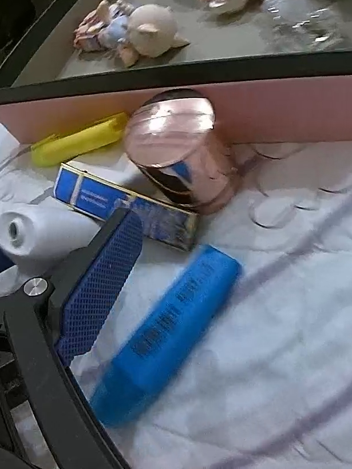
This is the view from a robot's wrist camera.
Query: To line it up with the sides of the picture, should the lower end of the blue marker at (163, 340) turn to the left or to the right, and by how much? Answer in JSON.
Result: {"turn": "right", "degrees": 37}
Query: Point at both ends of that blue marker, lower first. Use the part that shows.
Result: (100, 422) and (225, 253)
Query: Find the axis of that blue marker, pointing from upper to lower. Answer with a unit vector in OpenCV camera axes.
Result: x=-0.60, y=0.78, z=-0.17
